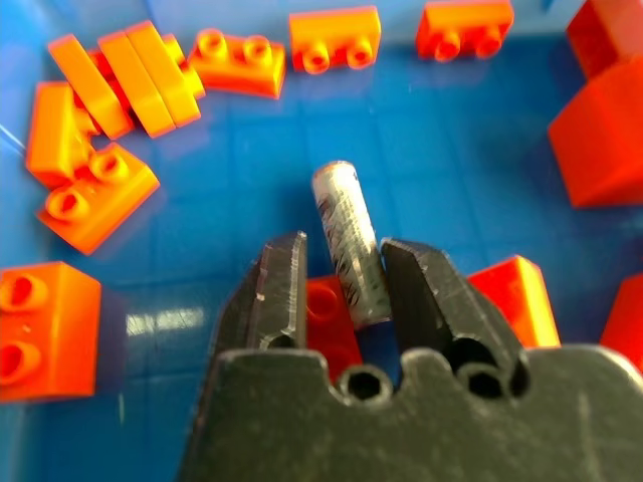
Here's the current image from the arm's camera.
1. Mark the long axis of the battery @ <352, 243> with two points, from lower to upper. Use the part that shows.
<375, 323> and <329, 163>
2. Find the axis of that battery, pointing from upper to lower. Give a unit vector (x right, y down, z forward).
(0.22, 0.90, -0.38)
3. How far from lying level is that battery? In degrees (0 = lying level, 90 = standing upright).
0 degrees
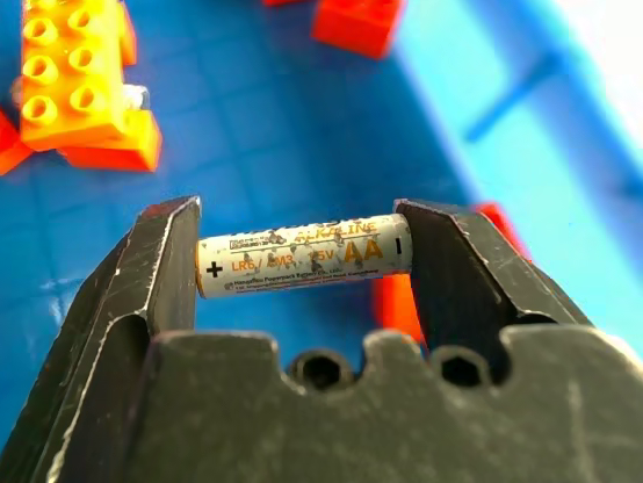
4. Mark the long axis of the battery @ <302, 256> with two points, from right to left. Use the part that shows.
<411, 240> and <196, 272>
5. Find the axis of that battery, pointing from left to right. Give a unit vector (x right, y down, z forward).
(0.98, -0.15, 0.08)
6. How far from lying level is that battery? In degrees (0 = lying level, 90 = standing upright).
4 degrees
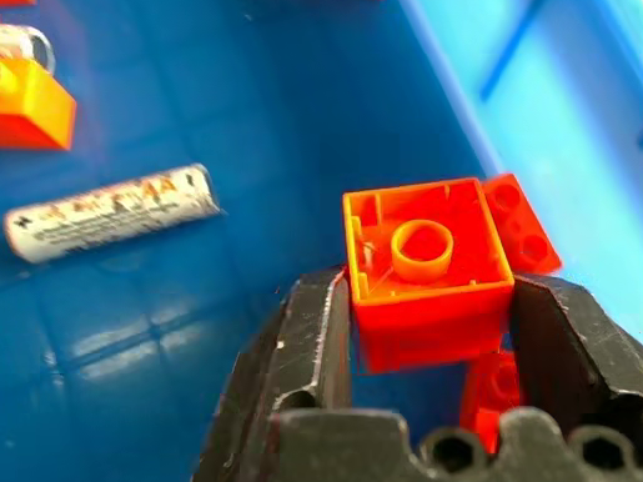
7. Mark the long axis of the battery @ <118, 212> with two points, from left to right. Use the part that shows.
<9, 243> and <212, 186>
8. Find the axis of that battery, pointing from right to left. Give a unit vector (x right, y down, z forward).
(-0.96, 0.29, 0.01)
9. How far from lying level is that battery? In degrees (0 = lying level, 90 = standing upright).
1 degree
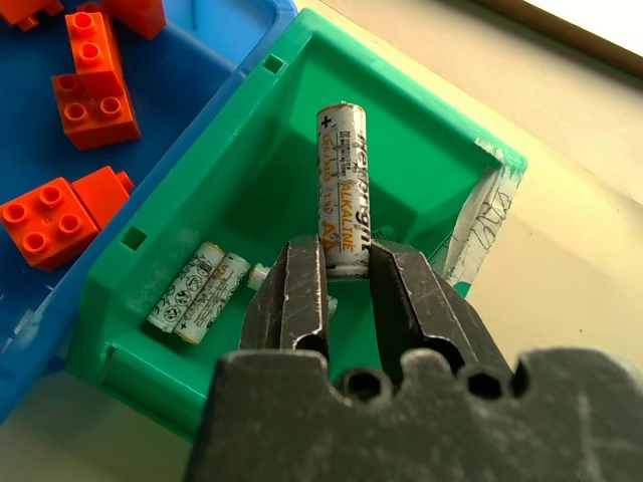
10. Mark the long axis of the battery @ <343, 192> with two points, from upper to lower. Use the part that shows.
<341, 102> and <345, 278>
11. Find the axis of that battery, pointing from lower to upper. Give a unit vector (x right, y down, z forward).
(0.00, -0.94, 0.34)
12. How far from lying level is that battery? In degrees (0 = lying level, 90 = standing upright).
5 degrees
